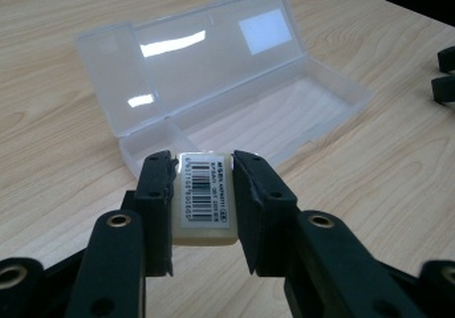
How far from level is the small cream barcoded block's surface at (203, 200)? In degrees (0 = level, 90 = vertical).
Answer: 7 degrees
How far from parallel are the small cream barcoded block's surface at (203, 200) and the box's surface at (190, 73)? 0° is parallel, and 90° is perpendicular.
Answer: 41 degrees
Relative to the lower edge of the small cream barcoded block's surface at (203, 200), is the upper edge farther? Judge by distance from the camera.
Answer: yes
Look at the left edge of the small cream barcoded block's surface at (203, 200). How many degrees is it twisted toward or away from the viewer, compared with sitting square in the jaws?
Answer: 1 degree away
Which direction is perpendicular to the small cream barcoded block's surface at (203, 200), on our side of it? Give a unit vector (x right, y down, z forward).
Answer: [0.14, -0.53, -0.83]
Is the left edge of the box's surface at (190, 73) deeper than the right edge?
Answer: no
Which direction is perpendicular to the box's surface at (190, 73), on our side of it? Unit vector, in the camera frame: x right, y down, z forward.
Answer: [0.62, -0.02, -0.78]
